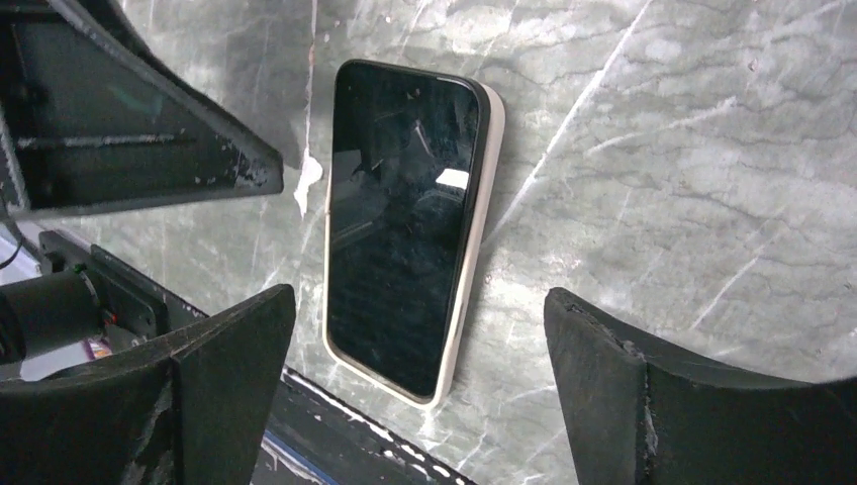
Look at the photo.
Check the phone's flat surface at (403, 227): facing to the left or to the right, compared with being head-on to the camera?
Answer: To the left.
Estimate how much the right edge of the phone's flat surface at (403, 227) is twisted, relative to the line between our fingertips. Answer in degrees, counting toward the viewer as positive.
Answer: 31
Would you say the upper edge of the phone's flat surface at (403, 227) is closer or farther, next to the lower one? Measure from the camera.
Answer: Closer.
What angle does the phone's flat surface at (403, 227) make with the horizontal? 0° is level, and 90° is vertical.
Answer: 2°.
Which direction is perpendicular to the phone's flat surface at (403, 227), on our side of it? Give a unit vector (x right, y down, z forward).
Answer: x=-0.54, y=0.26, z=-0.80
